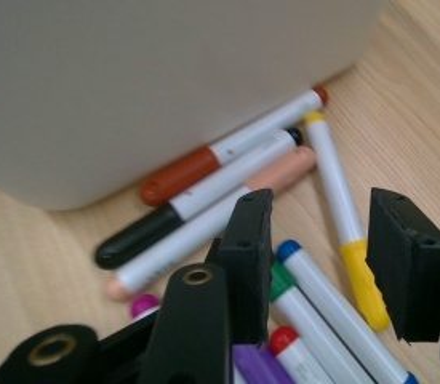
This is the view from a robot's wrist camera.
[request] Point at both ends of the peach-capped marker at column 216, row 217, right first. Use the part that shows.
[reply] column 310, row 147 and column 108, row 296
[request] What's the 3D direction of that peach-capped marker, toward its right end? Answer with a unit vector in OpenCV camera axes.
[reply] [0.80, -0.58, 0.18]
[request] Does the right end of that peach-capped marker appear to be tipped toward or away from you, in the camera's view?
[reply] away
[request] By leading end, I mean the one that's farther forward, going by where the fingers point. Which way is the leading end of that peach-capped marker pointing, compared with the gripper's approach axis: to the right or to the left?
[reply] right
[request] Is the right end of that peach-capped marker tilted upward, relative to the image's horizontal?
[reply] yes
